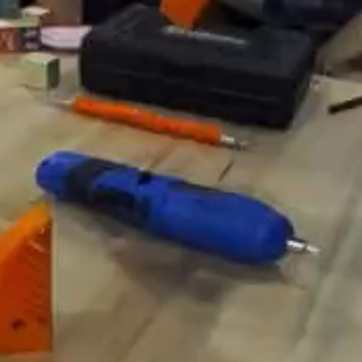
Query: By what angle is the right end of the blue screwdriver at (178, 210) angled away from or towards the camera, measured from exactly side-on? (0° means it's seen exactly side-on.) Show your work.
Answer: Ends: right (317, 251); left (37, 168)
Axis, left to right (right, down, forward): [0.88, 0.24, -0.41]
Result: Towards by 25°
